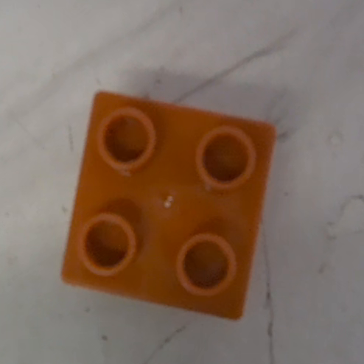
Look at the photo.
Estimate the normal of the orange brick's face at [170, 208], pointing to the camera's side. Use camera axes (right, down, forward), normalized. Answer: x=0.00, y=-0.15, z=-0.99
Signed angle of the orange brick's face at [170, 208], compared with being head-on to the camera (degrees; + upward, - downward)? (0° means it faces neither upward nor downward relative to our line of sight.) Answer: 6
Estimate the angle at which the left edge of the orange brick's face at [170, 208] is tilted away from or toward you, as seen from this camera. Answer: 1° away.
